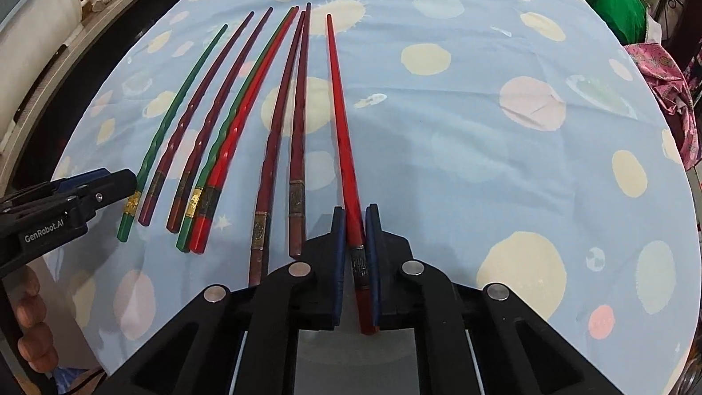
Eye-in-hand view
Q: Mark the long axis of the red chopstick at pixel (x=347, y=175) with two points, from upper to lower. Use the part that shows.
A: (x=328, y=14) and (x=369, y=334)
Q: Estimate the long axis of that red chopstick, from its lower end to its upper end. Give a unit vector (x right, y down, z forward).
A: [-0.12, -0.91, 0.40]
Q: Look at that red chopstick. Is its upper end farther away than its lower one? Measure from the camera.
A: yes
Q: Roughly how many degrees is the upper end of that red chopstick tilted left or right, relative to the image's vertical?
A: 7° left
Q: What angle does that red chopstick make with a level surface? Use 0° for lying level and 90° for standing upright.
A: 0°
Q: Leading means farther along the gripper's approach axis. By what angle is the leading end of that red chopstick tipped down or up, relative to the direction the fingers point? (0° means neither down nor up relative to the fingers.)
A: 41° up
